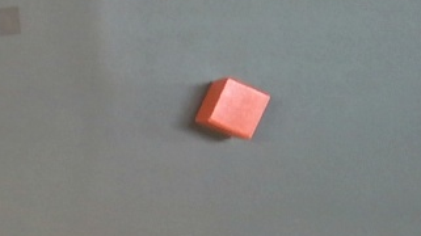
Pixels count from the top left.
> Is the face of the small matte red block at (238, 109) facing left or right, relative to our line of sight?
Right.
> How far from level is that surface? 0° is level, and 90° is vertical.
1°.
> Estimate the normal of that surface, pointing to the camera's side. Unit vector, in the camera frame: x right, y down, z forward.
[0.32, 0.00, -0.95]
